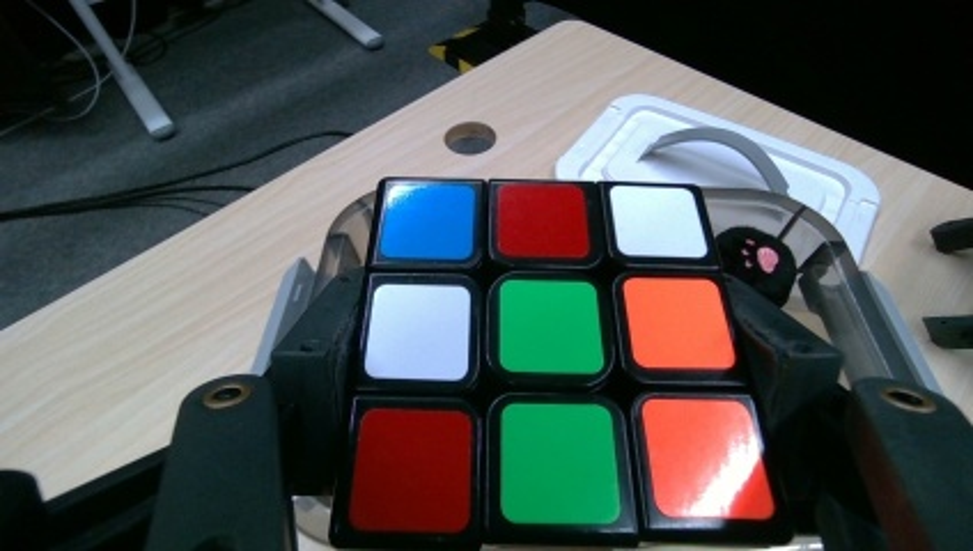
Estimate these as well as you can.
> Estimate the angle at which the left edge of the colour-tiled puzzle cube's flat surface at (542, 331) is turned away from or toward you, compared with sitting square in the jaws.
1° toward
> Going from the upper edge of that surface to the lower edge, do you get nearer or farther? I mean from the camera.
Nearer
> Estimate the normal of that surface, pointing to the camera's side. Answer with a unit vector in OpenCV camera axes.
(0.01, -0.52, -0.85)
